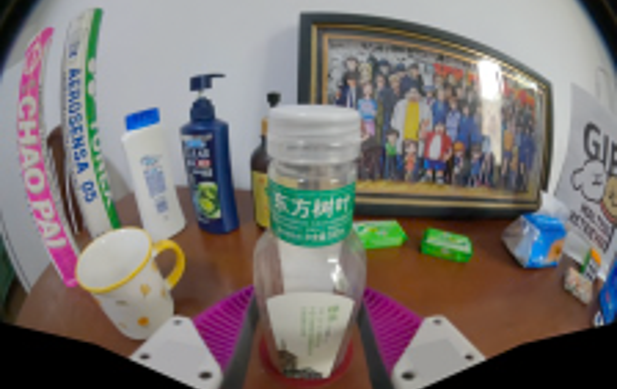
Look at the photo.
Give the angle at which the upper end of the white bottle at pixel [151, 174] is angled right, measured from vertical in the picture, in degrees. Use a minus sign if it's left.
-12
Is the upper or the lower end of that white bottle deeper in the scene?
The lower end.
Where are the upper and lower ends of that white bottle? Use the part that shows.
[141, 110] and [169, 236]
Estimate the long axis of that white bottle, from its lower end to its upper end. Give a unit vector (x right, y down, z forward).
(0.01, -0.89, -0.45)
